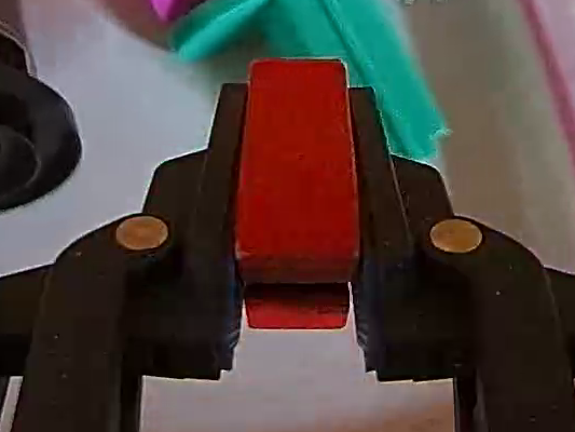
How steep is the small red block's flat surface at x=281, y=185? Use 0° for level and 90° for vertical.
29 degrees

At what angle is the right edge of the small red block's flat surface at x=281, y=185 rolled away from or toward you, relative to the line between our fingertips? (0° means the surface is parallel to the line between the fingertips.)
0 degrees

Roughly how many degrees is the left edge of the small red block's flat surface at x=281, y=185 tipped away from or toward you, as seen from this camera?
1 degree away

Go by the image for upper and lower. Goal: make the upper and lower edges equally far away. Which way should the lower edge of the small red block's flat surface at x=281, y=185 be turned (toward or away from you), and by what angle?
turn it 42 degrees away from me

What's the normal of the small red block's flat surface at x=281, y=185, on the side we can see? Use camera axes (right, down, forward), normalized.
x=0.00, y=-0.64, z=-0.77

